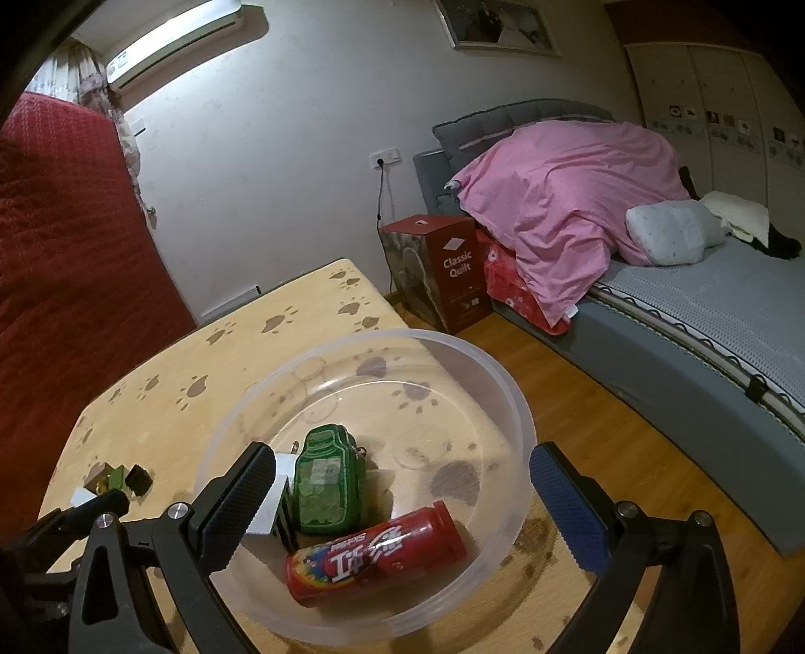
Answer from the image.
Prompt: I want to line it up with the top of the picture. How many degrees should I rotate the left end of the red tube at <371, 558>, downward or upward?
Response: Turn it up by 19 deg.

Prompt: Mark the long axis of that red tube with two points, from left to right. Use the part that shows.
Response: <285, 582> and <454, 524>

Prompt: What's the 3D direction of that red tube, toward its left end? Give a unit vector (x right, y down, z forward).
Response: [-0.91, 0.39, -0.15]

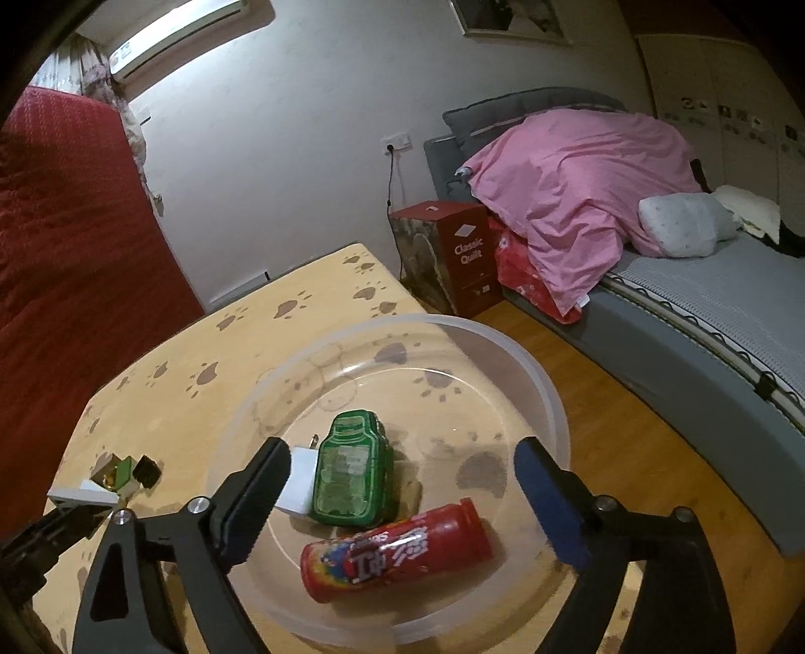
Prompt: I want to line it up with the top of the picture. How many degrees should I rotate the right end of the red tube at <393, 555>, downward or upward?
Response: Turn it down by 15 deg.

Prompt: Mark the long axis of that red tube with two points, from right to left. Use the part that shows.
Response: <483, 525> and <300, 573>

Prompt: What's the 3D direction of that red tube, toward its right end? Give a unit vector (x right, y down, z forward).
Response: [0.94, -0.34, 0.04]

